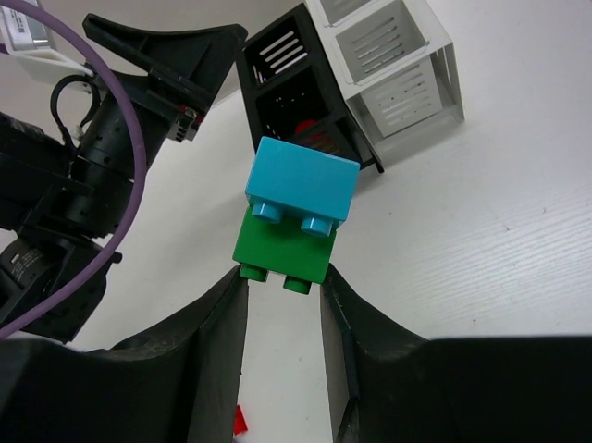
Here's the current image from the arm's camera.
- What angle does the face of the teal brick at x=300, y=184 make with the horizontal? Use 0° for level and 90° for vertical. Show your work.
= Normal (right, down, forward): x=0.04, y=-0.17, z=-0.99
Up: x=-0.48, y=-0.32, z=-0.82
Result: 33 degrees.
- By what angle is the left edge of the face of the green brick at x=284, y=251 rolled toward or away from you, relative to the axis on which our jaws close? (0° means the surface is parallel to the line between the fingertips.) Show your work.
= Normal (right, down, forward): x=0.07, y=-0.07, z=-0.99
Line between the fingertips: x=1.00, y=-0.01, z=-0.01
Result: Toward by 5 degrees.
